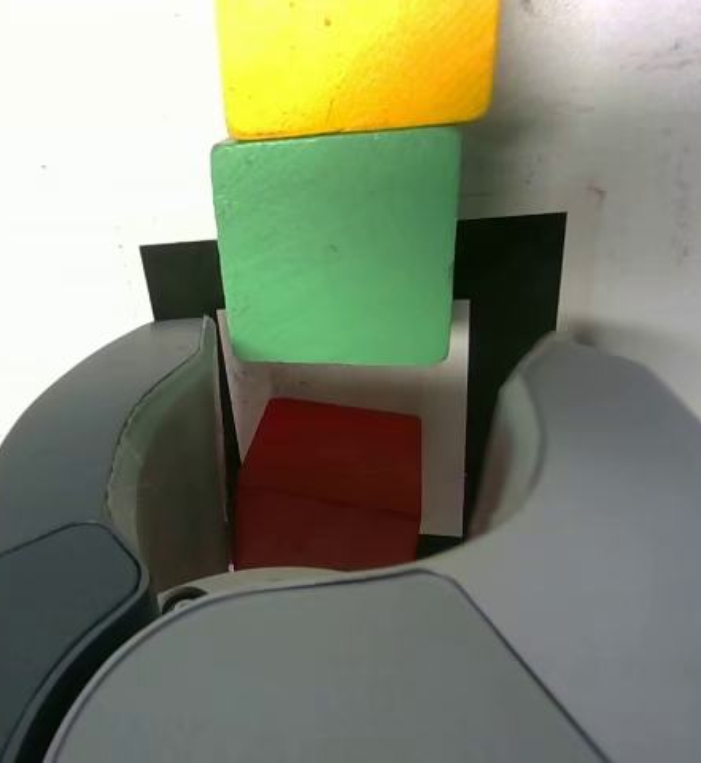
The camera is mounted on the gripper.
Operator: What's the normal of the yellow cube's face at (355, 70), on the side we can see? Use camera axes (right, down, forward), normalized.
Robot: x=-0.10, y=0.48, z=-0.87
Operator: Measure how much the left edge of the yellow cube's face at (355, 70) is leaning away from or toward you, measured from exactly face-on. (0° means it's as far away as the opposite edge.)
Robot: 5° away from me.
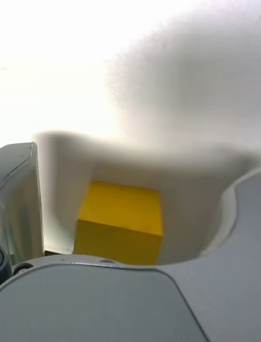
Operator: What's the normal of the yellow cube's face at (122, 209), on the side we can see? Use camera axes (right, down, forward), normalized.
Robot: x=0.18, y=-0.89, z=-0.42
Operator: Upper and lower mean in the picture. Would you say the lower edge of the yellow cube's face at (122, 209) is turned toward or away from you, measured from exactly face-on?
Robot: Toward me.
